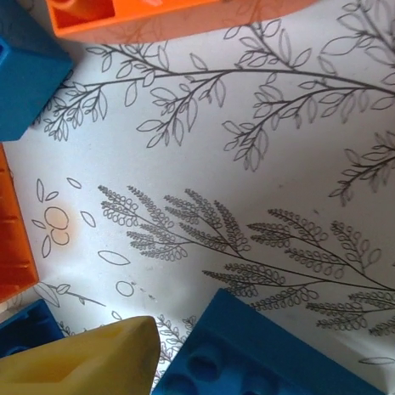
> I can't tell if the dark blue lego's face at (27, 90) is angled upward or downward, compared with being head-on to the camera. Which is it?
down
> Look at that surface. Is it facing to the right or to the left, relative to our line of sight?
right
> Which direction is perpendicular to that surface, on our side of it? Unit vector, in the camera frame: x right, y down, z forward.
[0.71, 0.70, -0.05]
